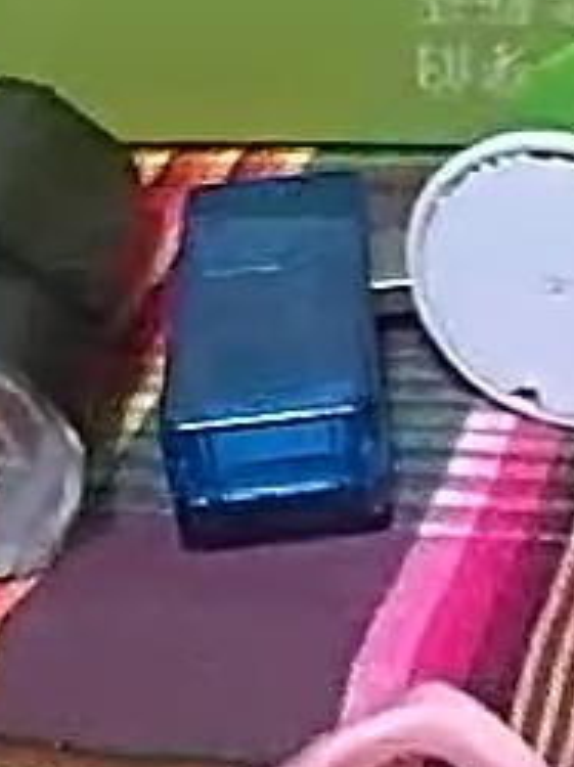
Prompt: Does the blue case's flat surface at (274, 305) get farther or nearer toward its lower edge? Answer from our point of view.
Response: Nearer

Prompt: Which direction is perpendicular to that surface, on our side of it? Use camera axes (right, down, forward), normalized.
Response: x=-0.09, y=-0.83, z=-0.55

